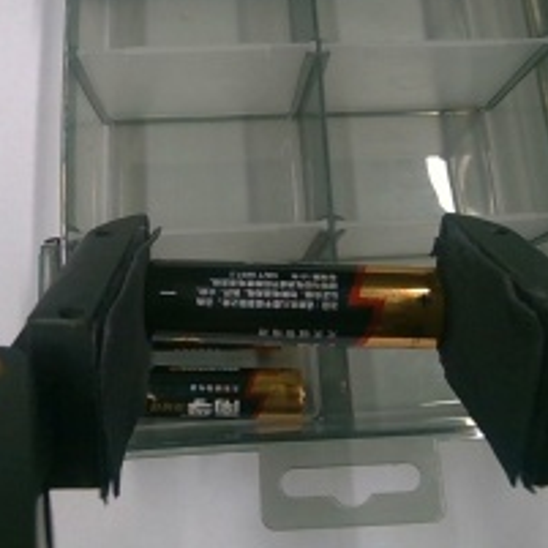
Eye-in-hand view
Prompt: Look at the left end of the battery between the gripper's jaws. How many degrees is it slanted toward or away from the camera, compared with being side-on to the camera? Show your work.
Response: Ends: left column 145, row 300; right column 440, row 305
Axis, right to left (right, down, forward): [-1.00, -0.02, -0.06]
Result: toward by 5°

